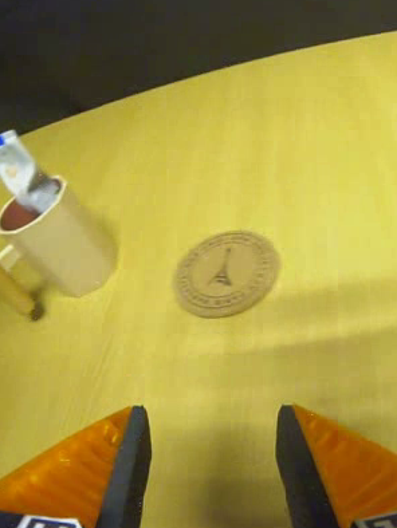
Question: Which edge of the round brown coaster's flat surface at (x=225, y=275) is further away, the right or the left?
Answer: left

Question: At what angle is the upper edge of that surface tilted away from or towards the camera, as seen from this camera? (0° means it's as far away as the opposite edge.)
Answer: 40 degrees away

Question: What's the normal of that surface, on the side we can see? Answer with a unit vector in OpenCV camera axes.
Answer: x=-0.39, y=-0.62, z=-0.68

